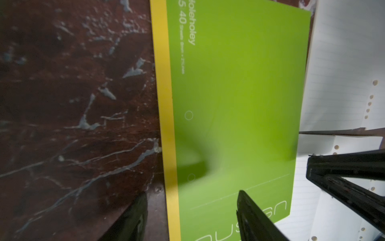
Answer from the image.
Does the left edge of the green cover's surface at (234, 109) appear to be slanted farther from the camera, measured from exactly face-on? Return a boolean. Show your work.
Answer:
Normal (right, down, forward): x=0.35, y=0.16, z=-0.92
Result: false
